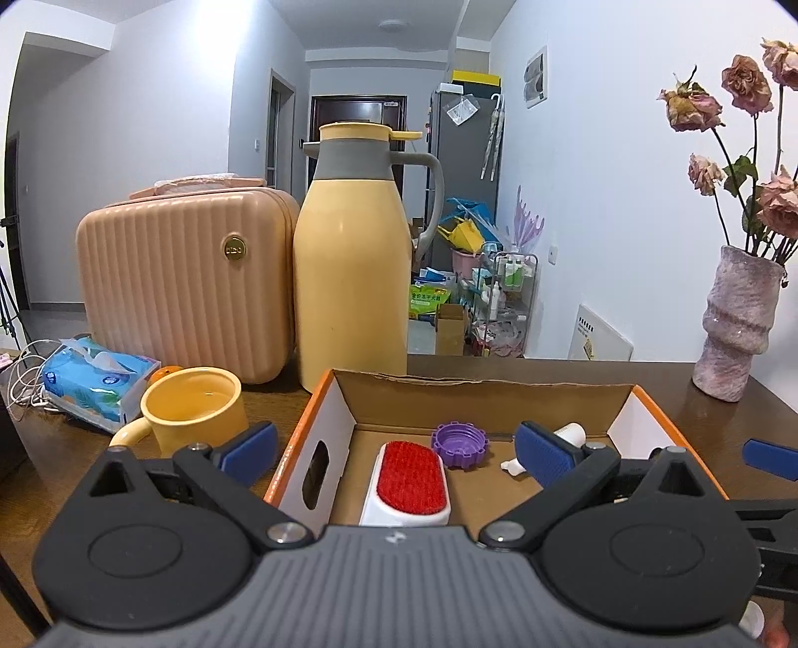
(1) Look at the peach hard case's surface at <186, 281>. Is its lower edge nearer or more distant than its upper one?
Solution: more distant
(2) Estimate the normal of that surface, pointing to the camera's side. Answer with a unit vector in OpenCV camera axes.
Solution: x=0.05, y=0.36, z=-0.93
